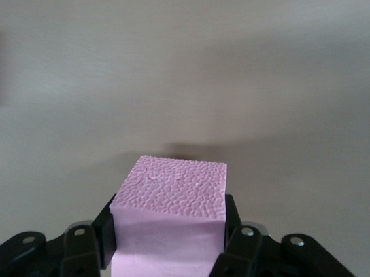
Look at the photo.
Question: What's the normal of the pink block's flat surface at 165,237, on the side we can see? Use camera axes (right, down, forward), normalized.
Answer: (-0.12, 0.33, -0.93)

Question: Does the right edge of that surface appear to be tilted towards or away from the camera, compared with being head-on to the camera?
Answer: towards

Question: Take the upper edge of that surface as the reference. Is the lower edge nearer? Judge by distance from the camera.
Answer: no

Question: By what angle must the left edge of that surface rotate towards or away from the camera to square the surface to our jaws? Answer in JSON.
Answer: {"turn": "towards", "degrees": 6}

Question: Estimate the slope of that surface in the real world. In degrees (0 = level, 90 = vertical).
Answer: 5 degrees

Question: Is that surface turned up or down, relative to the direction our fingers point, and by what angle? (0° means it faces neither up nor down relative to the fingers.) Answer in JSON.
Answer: {"direction": "down", "degrees": 10}

